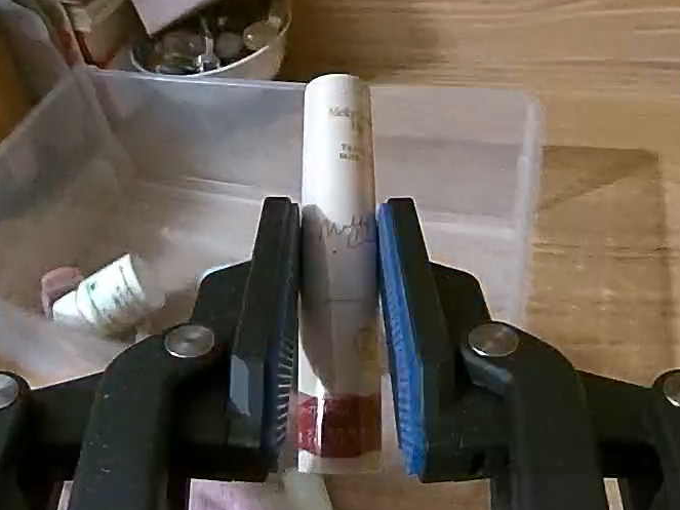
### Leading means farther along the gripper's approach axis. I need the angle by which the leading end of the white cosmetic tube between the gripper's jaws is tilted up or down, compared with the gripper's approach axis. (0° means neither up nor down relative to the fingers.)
41° up.

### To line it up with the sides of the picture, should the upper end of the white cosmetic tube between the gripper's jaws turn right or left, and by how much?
0°.

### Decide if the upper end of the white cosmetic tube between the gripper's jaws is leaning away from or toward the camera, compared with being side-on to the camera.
Away.

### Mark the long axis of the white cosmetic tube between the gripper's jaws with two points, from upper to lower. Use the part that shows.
(338,74) and (341,471)

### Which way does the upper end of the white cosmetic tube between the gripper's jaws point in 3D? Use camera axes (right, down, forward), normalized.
[-0.01, -0.96, 0.29]

